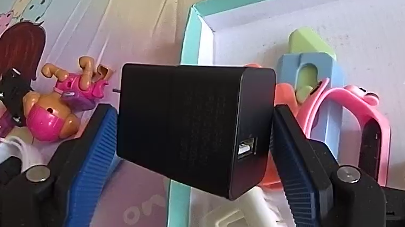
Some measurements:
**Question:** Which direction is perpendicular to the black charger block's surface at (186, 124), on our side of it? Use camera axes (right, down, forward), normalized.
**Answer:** x=-0.53, y=0.05, z=-0.84

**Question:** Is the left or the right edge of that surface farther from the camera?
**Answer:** the left edge

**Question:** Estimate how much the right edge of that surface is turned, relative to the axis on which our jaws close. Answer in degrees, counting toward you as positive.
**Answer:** 35

